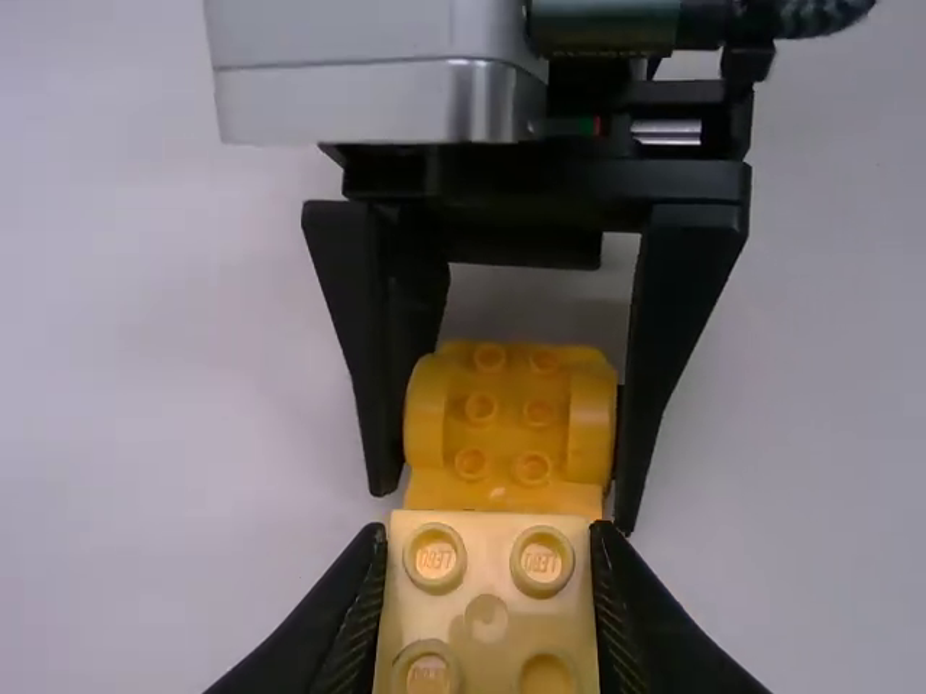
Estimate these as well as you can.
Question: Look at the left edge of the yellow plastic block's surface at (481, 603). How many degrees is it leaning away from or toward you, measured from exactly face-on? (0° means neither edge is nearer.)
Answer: 3° away.

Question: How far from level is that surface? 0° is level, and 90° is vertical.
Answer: 4°.

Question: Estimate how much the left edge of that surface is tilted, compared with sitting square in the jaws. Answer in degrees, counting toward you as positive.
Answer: -3

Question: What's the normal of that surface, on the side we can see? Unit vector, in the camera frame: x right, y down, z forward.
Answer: x=-0.07, y=-0.52, z=-0.85

